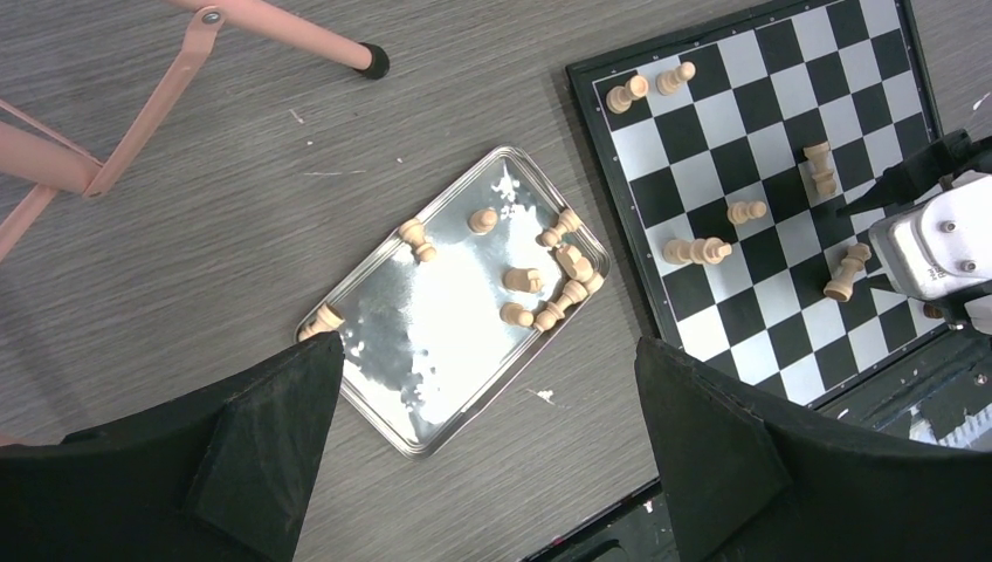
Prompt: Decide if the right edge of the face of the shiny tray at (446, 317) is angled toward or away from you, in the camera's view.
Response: Away

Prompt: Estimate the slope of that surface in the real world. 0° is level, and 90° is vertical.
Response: 1 deg

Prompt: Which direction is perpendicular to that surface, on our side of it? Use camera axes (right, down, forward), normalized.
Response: (0.25, 0.02, -0.97)

